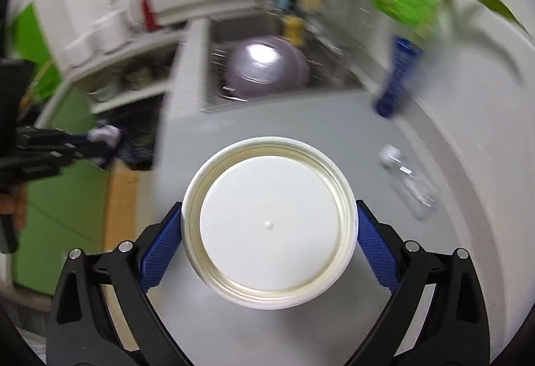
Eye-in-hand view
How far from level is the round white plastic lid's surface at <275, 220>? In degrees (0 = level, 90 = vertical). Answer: 15°
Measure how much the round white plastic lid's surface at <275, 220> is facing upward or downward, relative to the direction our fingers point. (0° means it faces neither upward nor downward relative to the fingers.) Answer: up by 37°
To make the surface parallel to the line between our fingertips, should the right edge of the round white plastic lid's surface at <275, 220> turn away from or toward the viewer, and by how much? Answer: turn it away from the viewer by 1°
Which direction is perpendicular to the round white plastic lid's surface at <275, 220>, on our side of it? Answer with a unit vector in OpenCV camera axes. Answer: (-0.01, -0.22, -0.98)
